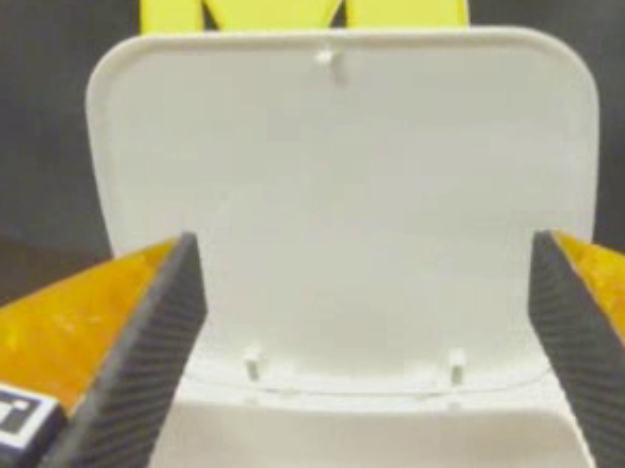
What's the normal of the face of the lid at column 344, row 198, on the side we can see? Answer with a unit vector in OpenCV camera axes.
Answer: x=-0.14, y=0.49, z=-0.86
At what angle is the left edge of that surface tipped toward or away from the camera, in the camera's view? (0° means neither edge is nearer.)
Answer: Away from the camera by 6 deg
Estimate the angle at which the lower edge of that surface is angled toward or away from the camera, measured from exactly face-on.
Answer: Away from the camera by 26 deg
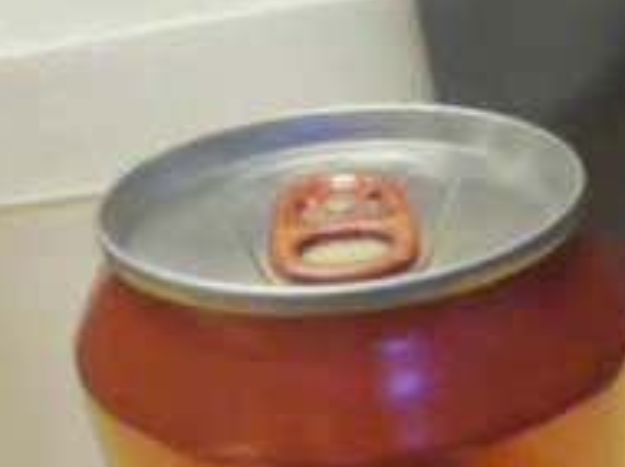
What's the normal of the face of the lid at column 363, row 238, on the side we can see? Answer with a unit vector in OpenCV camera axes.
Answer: x=-0.11, y=-0.86, z=-0.49
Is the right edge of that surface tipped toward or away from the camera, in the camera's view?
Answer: Toward the camera
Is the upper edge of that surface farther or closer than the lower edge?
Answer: Farther
